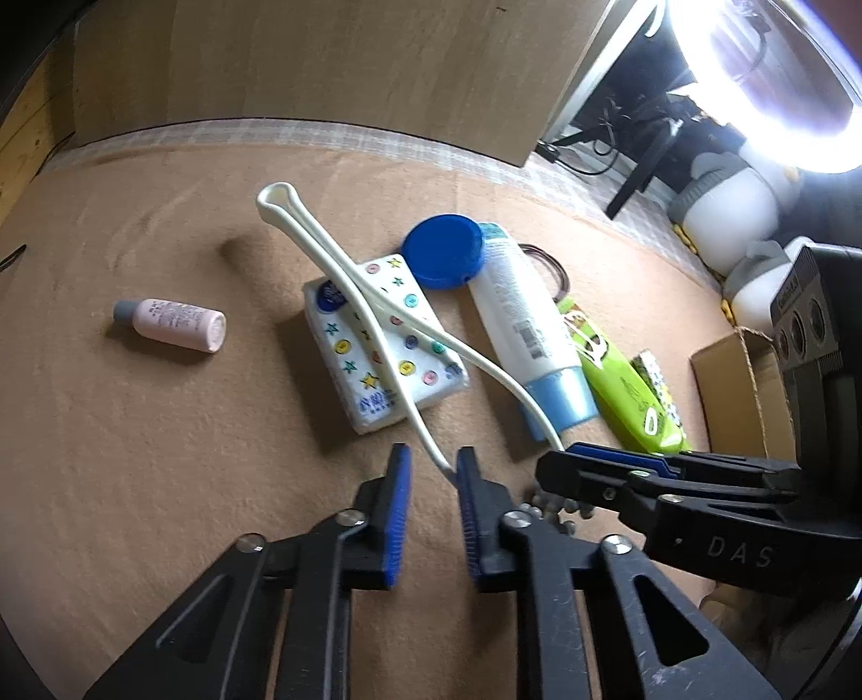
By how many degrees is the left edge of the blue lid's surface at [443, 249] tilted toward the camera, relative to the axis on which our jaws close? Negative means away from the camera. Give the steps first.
Normal (right, down, forward): [-0.21, -0.28, -0.94]
Line between the fingertips: [1.00, 0.01, 0.01]
Result: -13
